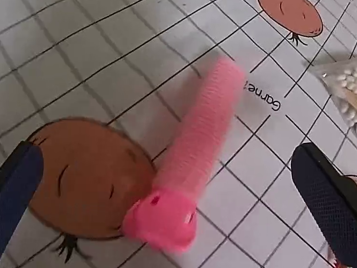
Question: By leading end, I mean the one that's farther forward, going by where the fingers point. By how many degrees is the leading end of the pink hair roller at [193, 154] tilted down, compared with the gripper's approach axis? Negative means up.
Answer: -33

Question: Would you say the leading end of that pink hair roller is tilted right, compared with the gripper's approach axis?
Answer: Yes.

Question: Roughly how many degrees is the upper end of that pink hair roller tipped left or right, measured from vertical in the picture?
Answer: 22° right.

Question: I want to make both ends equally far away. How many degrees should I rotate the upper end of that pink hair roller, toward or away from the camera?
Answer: Turn it 28° toward the camera.

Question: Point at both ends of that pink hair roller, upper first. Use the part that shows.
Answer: [229, 58] and [153, 248]

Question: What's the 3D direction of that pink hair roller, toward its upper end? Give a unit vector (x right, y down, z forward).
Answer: (0.35, -0.82, 0.45)

